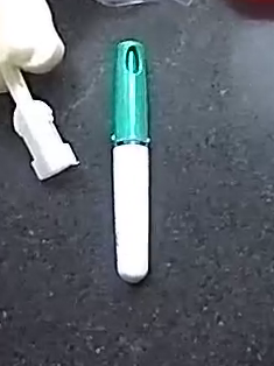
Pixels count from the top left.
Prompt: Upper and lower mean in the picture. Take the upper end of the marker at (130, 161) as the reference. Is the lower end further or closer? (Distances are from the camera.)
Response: closer

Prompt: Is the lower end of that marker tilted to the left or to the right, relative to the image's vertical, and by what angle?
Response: 1° to the right

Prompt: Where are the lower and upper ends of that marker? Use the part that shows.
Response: (131, 282) and (129, 40)

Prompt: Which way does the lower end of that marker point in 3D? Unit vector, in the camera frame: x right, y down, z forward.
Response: (0.01, 0.97, -0.26)

